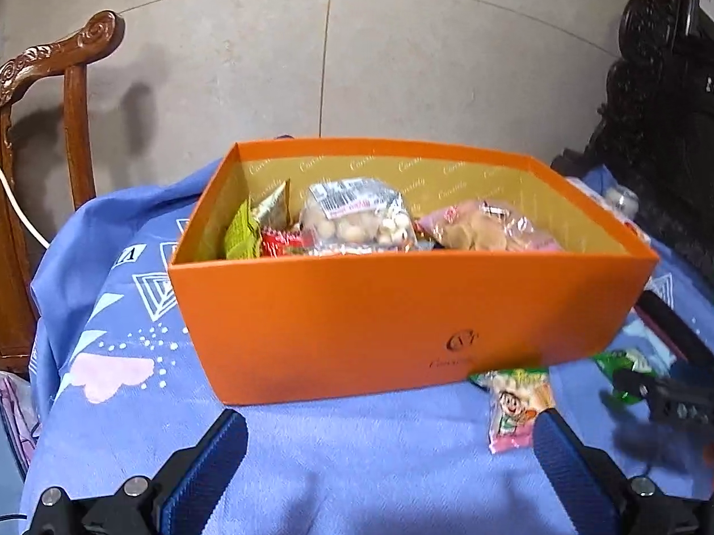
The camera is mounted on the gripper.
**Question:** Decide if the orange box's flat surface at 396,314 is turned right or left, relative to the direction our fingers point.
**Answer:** right

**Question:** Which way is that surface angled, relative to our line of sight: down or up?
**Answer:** down

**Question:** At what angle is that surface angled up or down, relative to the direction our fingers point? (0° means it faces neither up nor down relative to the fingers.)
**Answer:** down by 30°

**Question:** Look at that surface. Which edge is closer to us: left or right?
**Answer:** left

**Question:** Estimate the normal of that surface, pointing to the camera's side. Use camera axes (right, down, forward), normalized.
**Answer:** [0.15, 0.59, -0.80]

